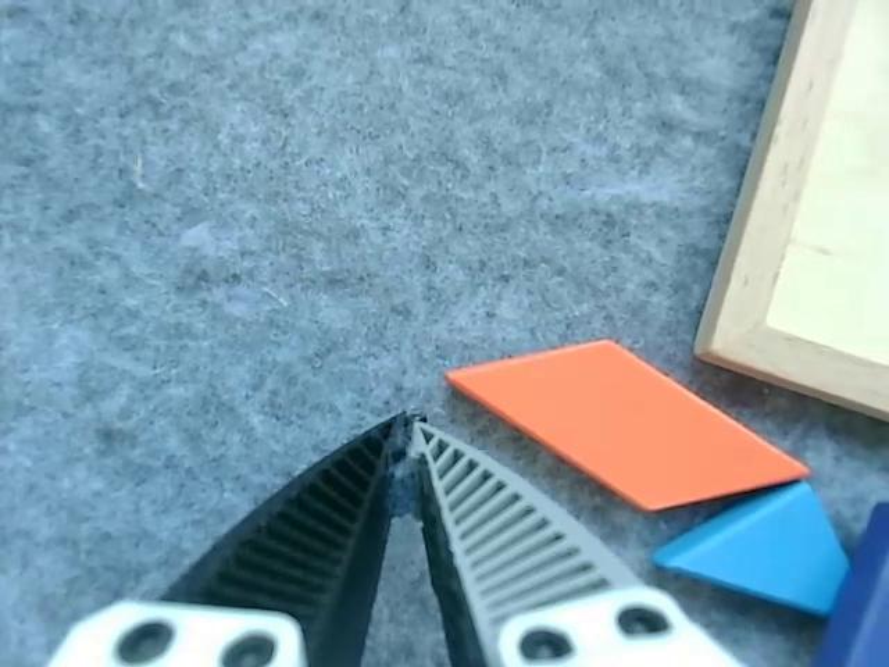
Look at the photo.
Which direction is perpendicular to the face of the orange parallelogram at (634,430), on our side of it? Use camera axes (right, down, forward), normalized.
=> (0.01, -0.09, -1.00)
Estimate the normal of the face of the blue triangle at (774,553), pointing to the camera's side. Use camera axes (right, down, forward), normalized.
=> (0.03, -0.17, -0.98)
